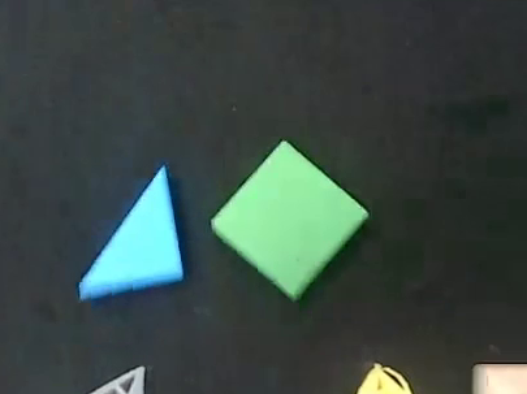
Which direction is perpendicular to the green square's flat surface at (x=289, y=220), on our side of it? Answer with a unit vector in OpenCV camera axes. x=0.00, y=-0.13, z=-0.99
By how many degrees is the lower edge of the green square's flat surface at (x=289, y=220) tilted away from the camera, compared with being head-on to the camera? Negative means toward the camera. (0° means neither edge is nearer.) -6
